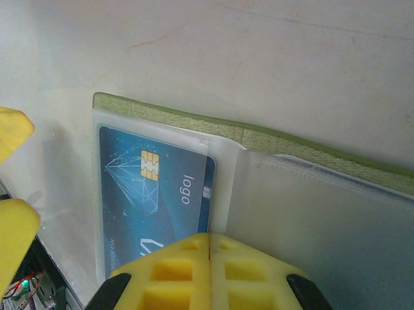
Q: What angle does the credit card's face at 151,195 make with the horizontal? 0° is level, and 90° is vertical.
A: 5 degrees
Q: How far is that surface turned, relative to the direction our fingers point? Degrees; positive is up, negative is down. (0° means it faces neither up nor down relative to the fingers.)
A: 13
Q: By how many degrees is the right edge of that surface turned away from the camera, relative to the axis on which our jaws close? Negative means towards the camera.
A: -34
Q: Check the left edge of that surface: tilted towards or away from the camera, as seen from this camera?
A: away
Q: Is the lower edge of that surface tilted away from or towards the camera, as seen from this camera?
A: away
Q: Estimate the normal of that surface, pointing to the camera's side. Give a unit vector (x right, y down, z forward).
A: (-0.57, 0.19, -0.80)
